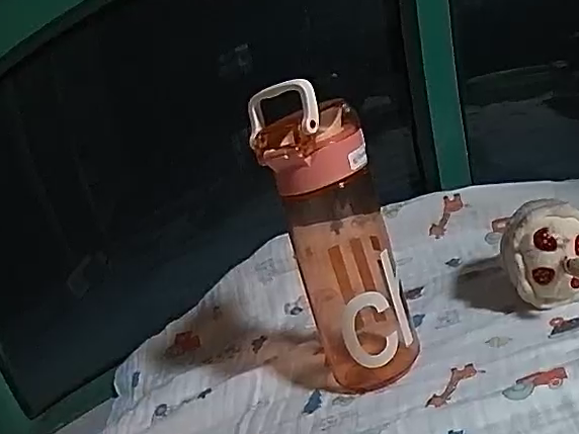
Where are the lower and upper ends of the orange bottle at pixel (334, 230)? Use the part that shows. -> (386, 384) and (295, 76)
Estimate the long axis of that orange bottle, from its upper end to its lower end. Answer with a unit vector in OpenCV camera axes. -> (0.35, 0.91, 0.21)
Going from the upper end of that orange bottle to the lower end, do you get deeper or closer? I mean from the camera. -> Deeper.
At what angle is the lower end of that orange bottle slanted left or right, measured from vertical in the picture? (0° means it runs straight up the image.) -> 16° right.
